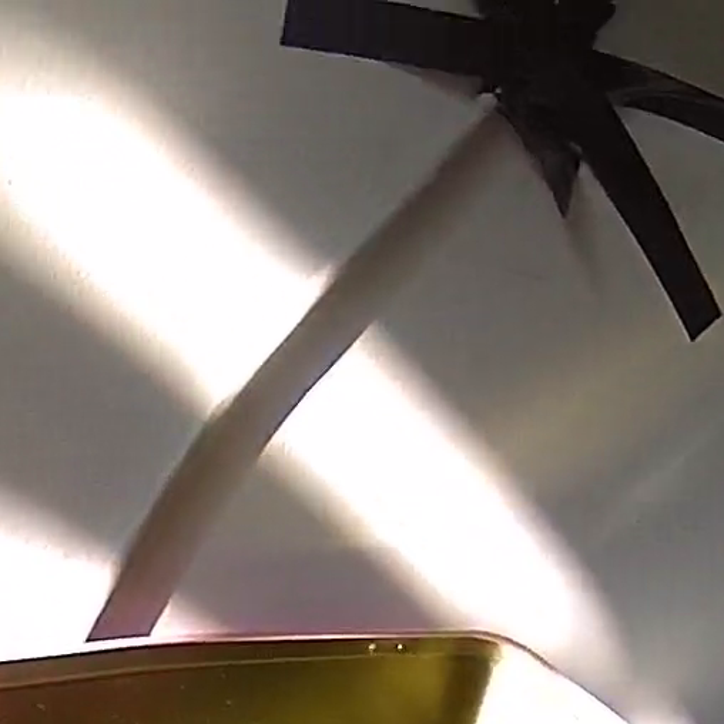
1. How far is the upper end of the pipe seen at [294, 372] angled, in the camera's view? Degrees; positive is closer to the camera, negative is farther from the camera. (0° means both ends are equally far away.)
-5
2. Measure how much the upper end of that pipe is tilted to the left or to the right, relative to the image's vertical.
Right by 39°
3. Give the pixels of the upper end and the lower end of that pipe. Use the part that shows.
[509, 120] and [90, 640]
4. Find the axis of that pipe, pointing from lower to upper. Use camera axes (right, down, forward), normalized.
(0.61, -0.78, 0.13)
